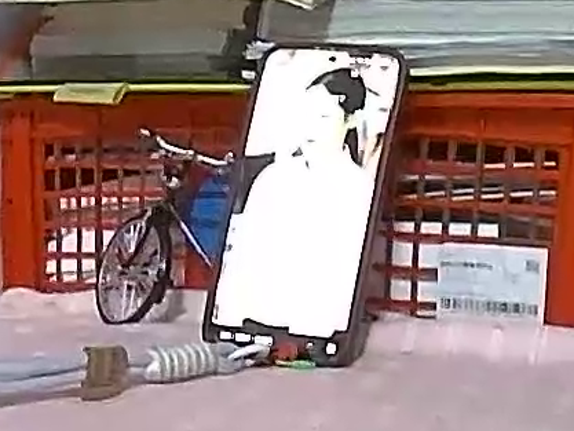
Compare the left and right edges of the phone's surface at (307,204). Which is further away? The left edge
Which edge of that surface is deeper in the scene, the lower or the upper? The upper edge
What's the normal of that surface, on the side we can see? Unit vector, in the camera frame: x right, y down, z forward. x=-0.34, y=-0.25, z=-0.91
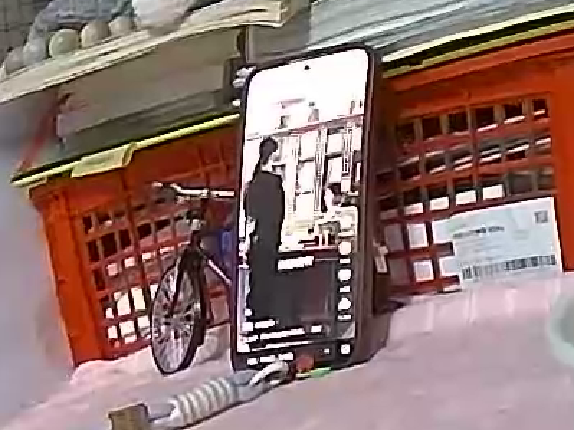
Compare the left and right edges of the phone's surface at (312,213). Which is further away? The left edge
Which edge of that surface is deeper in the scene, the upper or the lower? The upper edge
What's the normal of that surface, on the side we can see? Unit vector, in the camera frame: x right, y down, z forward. x=-0.52, y=-0.15, z=-0.84
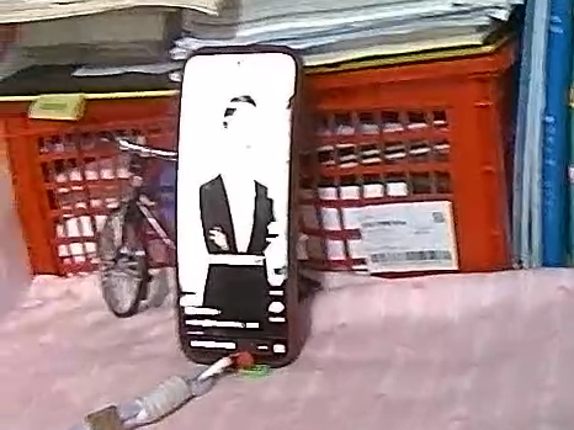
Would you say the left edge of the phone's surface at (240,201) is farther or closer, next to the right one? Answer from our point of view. Farther
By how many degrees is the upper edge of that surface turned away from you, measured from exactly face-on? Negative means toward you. -3
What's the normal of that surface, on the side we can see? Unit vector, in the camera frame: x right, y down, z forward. x=-0.40, y=0.06, z=-0.91
